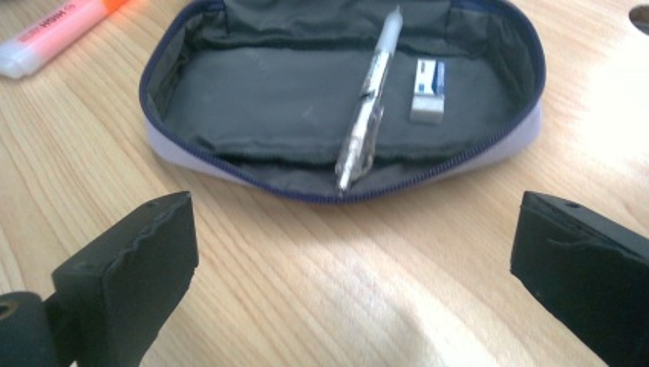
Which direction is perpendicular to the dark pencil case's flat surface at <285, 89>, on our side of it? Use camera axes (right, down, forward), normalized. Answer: x=0.05, y=-0.50, z=-0.86
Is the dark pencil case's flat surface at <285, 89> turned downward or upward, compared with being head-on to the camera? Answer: Upward
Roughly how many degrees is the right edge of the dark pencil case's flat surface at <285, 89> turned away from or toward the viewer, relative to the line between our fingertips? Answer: Away from the viewer by 2 degrees
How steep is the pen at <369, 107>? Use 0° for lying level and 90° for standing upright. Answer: 3 degrees
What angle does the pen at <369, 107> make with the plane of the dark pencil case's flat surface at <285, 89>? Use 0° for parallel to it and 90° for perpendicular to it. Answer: 3 degrees
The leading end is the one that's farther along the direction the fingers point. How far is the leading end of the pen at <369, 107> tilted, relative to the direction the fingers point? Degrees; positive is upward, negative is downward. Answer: 45
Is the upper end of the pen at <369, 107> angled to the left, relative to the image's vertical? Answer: No
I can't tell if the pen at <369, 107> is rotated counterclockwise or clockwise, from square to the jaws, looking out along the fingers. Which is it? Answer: Clockwise
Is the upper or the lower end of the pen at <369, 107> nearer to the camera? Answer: The lower end
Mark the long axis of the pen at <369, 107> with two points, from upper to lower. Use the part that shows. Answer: <396, 6> and <346, 195>
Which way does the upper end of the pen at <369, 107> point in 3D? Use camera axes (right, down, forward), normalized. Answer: x=0.26, y=-0.85, z=0.45
